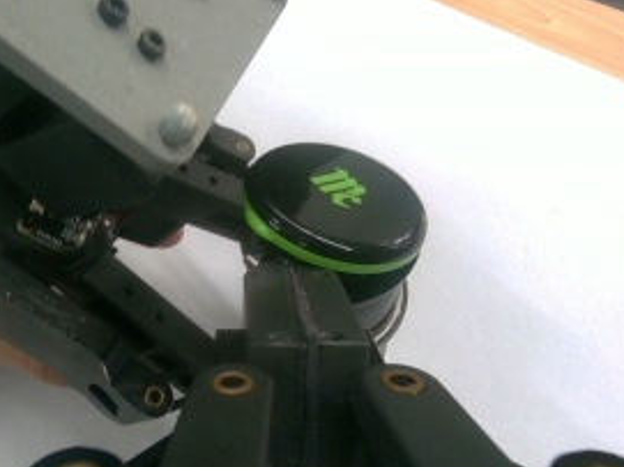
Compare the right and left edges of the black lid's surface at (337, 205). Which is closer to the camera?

Left

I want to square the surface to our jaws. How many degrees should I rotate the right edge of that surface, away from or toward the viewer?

Turn it away from the viewer by 1 deg

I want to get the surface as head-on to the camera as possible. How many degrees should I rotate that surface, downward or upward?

Turn it down by 50 deg

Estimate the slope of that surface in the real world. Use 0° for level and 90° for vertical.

11 deg

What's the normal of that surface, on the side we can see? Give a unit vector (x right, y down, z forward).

[0.09, -0.72, -0.68]

